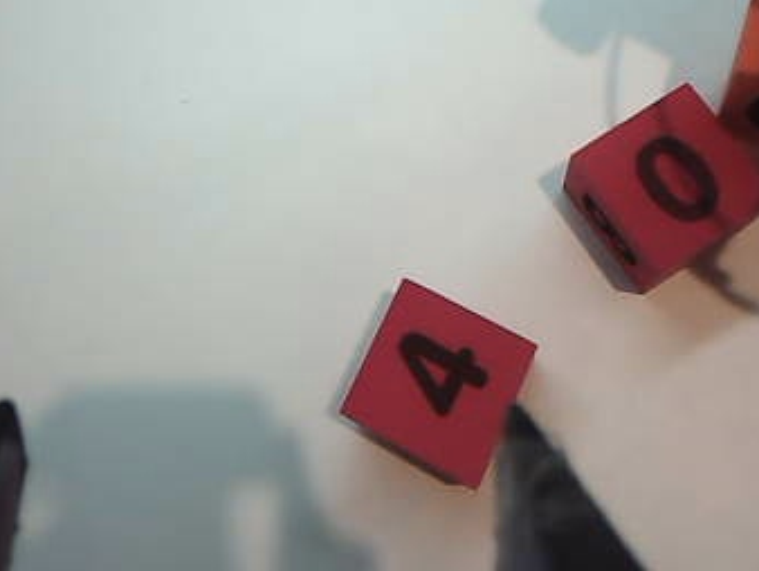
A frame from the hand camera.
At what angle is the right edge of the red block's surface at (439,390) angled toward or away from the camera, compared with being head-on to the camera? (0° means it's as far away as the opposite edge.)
Toward by 3 deg.
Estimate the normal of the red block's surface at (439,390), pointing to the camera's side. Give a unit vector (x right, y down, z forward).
x=-0.11, y=-0.14, z=-0.98
